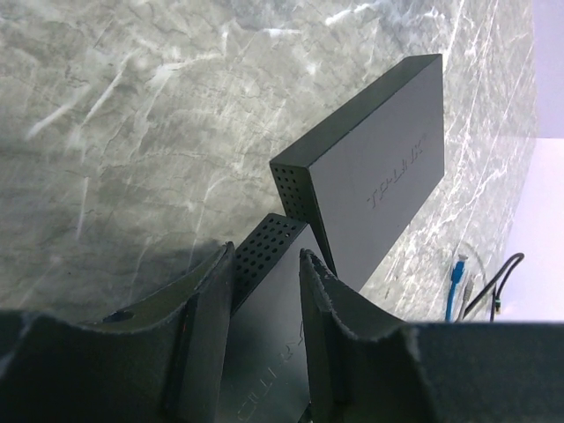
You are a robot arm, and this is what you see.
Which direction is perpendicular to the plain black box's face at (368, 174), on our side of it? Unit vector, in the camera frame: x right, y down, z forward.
[0.73, 0.17, -0.66]
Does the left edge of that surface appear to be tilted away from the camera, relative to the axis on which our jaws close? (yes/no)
no
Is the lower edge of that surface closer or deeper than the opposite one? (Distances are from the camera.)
deeper
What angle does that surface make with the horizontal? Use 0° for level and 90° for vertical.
1 degree
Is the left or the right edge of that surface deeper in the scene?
right
